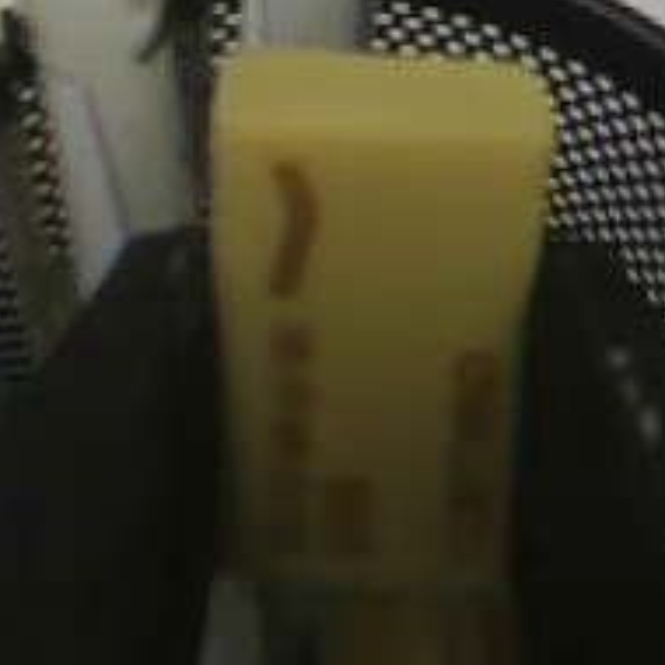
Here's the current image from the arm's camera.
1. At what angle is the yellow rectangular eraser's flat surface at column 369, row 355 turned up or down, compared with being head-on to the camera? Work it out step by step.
Normal (right, down, forward): [0.00, 0.59, -0.81]
Result: down by 37°
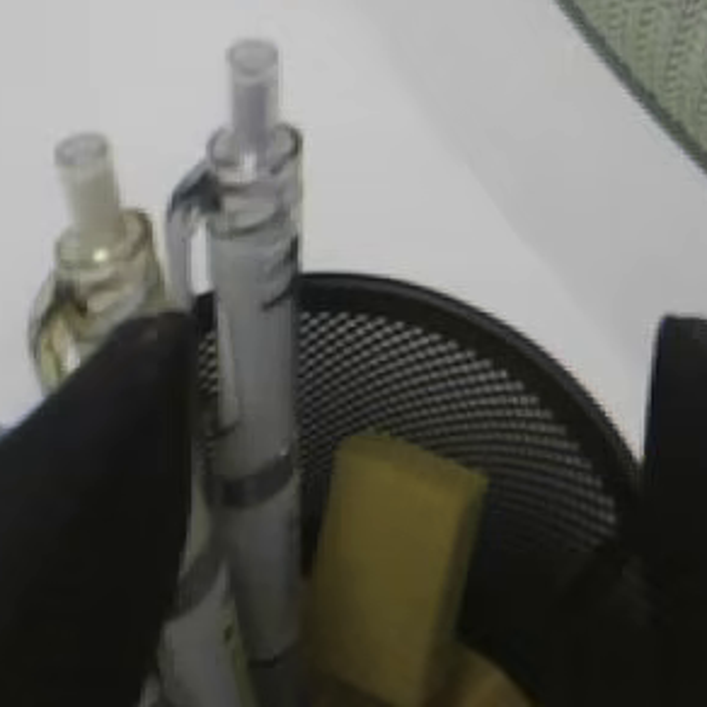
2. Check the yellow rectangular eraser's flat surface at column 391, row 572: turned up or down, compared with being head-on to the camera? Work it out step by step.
Normal (right, down, forward): [-0.38, 0.43, -0.82]
Result: down
